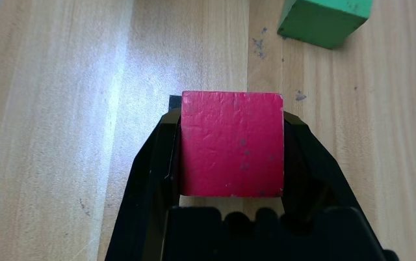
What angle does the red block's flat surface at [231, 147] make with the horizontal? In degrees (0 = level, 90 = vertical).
5 degrees
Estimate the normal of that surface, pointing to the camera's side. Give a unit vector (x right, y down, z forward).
x=0.01, y=-0.04, z=-1.00
